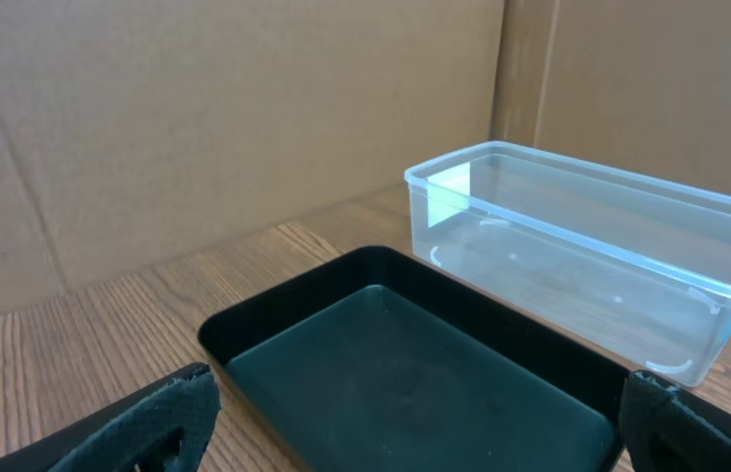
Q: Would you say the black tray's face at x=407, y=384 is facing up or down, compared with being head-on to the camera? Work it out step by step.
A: Normal (right, down, forward): [-0.05, -0.88, -0.48]
Result: up
